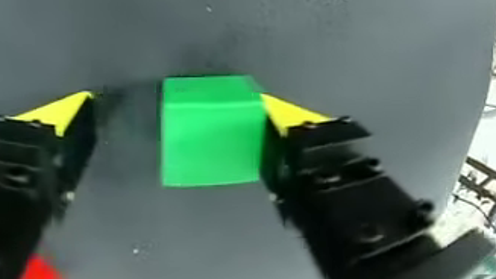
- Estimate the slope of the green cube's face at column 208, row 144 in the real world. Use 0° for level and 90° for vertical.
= 4°
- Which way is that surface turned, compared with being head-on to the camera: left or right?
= right
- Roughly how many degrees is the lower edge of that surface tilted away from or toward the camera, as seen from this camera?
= 26° away
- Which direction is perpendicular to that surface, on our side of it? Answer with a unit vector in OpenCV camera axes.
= (0.29, 0.41, -0.87)
